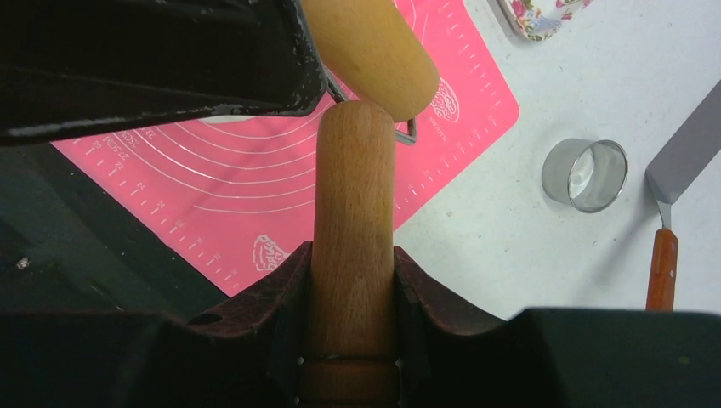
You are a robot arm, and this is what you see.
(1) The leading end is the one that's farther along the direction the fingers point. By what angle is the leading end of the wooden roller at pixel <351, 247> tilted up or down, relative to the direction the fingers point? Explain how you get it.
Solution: Ends: upper <355, 101>; lower <347, 406>
Axis, lower to upper (right, down, forward): x=0.02, y=-0.94, z=0.35
Fingers: x=-0.01, y=-0.77, z=0.64
Result: Up by 19 deg
